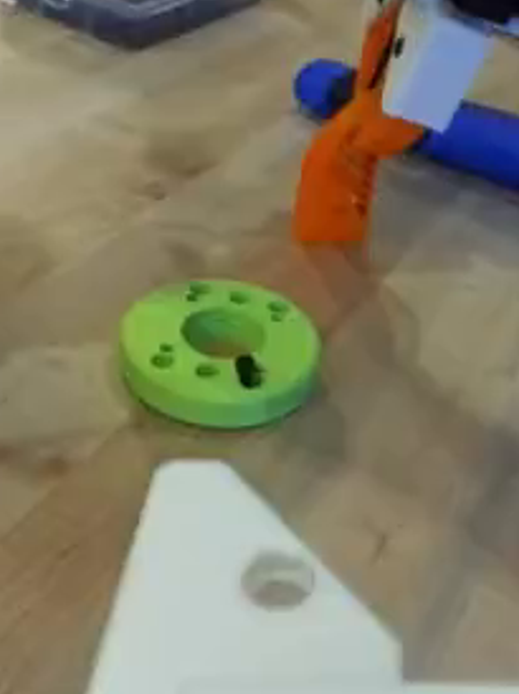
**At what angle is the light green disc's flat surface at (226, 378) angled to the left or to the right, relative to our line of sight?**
7° right

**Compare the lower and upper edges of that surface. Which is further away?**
Upper

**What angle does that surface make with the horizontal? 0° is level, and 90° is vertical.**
2°

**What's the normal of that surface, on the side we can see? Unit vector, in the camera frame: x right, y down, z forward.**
(0.10, -0.76, -0.64)

